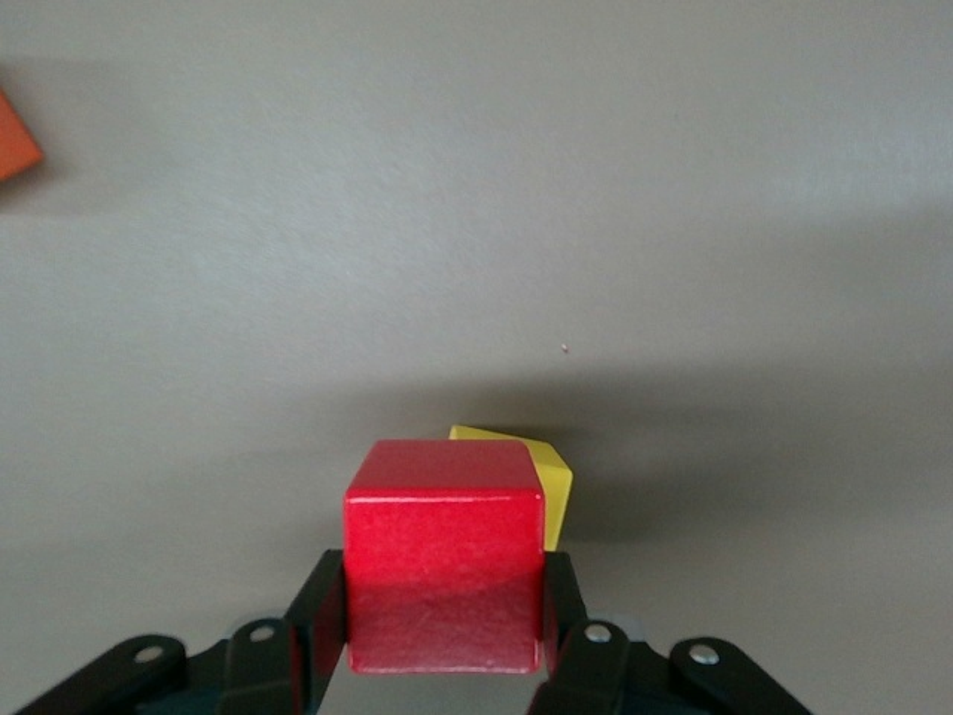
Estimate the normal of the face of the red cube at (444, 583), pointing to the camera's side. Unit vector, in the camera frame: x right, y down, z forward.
(0.01, 0.10, -0.99)
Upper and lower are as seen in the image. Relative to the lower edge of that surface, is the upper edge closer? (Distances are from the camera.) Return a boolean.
True
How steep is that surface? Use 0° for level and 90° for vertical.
3 deg.
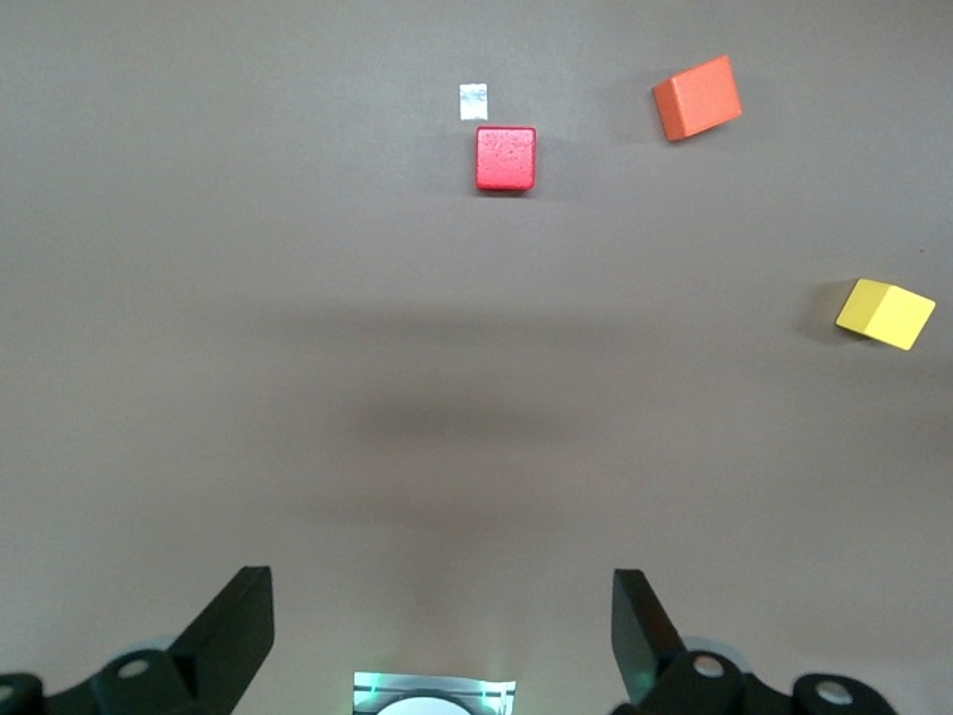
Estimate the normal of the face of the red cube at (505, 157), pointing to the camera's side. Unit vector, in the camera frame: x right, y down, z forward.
(-0.05, 0.39, -0.92)
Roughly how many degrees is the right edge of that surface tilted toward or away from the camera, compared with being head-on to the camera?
0 deg.
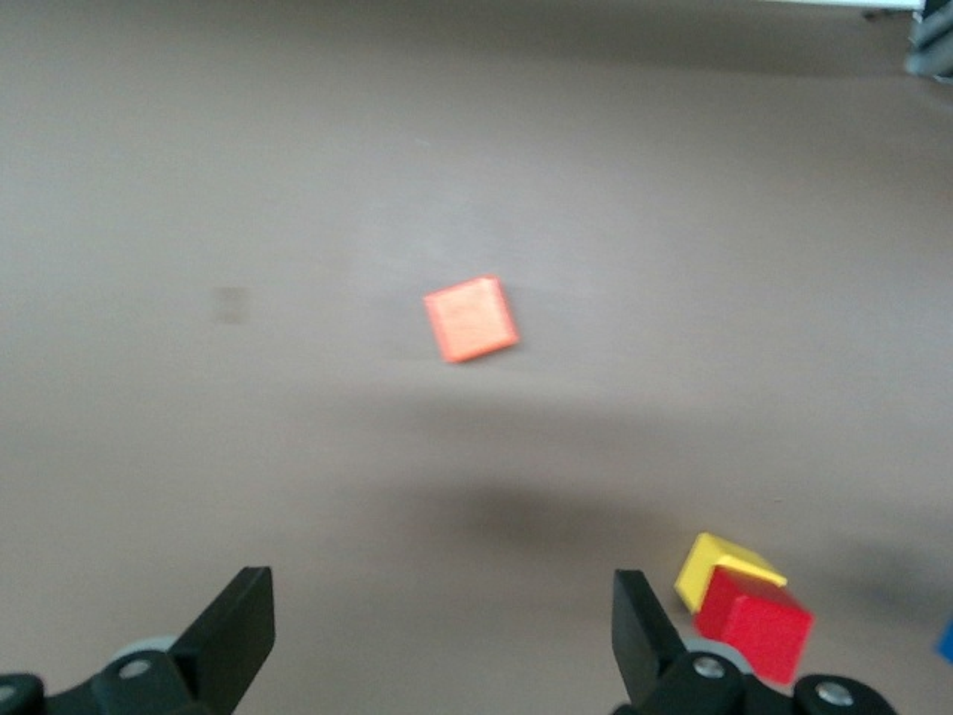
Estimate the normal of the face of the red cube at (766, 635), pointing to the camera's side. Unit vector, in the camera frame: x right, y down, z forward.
(-0.15, 0.08, -0.99)
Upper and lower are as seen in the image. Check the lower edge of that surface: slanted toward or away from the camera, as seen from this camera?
Away.
